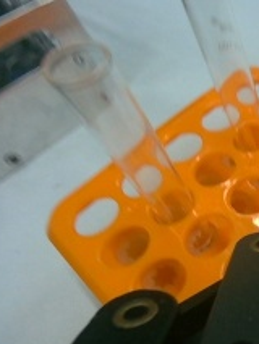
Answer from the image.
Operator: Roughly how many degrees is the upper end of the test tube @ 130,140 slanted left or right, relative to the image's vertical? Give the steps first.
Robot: Ends: upper 68,46; lower 181,218
Result: 33 degrees left
